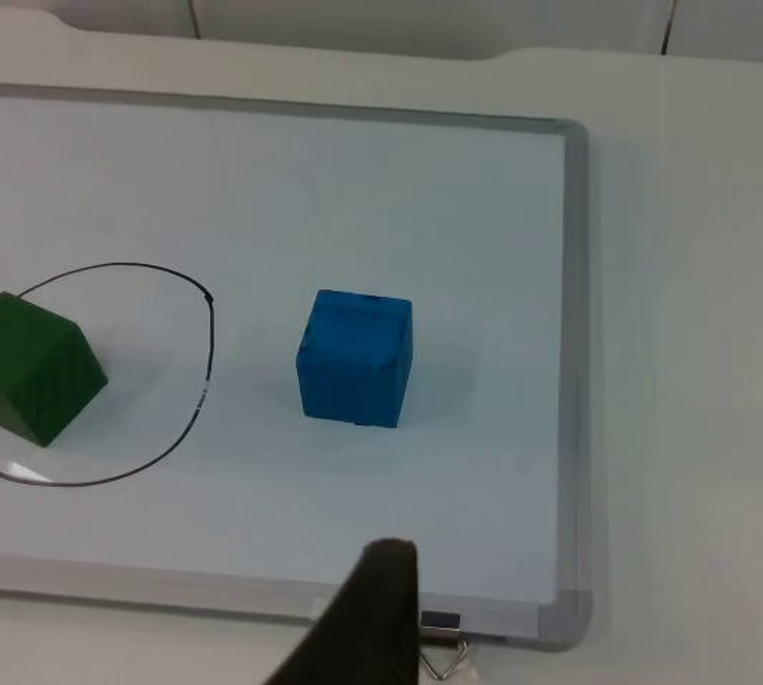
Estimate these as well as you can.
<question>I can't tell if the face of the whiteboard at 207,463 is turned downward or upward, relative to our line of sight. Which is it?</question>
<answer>Upward.</answer>
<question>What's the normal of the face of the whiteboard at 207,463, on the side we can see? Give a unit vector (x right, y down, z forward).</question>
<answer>(-0.07, -0.66, -0.75)</answer>
